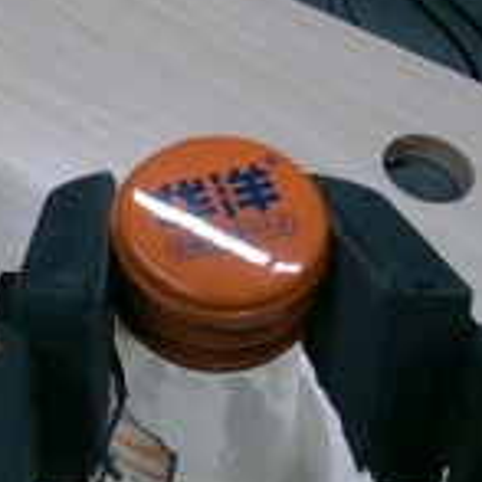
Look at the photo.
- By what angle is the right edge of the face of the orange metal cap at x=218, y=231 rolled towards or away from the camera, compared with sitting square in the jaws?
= 0°
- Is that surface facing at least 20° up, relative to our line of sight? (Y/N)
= Y
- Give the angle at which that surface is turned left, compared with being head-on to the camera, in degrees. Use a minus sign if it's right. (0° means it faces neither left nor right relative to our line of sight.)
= -6
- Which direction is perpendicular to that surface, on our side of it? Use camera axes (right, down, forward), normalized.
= [0.11, -0.60, -0.79]
